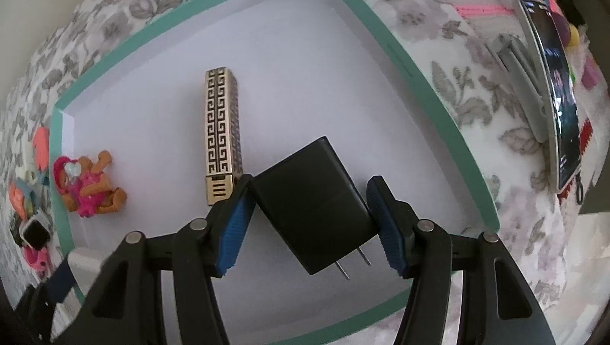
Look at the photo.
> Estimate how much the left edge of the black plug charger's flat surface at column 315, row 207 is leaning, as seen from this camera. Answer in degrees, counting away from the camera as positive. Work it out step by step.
Normal (right, down, forward): x=-0.05, y=-0.03, z=-1.00
Result: 1
